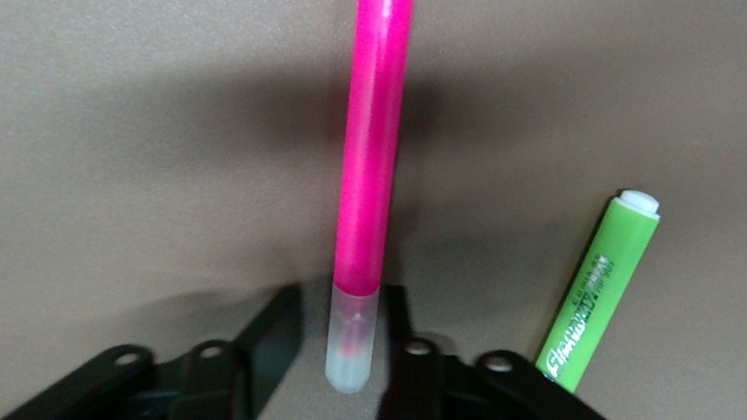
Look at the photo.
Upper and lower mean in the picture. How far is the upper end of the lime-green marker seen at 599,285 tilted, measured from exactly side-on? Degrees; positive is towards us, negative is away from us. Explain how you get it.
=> Ends: upper 641,192; lower 555,381
Axis, lower to upper (right, down, forward): (0.32, -0.90, -0.30)
Result: 16
